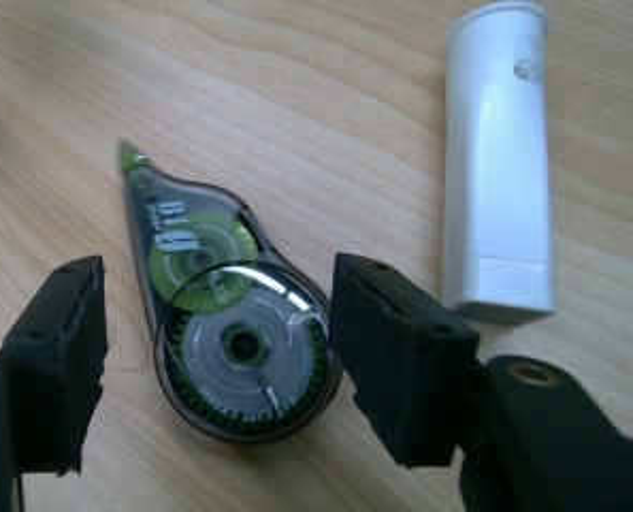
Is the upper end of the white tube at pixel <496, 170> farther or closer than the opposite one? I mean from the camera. farther
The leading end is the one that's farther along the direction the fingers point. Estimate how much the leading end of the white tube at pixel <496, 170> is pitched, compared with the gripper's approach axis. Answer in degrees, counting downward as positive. -56
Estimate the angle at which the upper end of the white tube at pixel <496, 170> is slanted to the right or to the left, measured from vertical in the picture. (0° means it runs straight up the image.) 0 degrees
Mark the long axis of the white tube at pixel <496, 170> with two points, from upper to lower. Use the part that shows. <496, 2> and <495, 324>
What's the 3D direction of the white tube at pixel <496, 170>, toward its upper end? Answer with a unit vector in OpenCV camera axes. (0.11, -0.94, 0.31)
